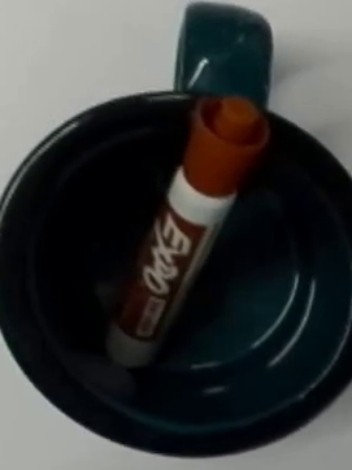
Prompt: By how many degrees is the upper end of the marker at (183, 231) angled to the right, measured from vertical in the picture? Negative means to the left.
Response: 25

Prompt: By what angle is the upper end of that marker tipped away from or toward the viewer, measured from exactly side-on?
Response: 46° toward

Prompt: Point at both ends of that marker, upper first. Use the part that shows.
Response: (244, 98) and (121, 365)

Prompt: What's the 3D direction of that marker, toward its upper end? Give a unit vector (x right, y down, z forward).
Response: (0.29, -0.65, -0.71)

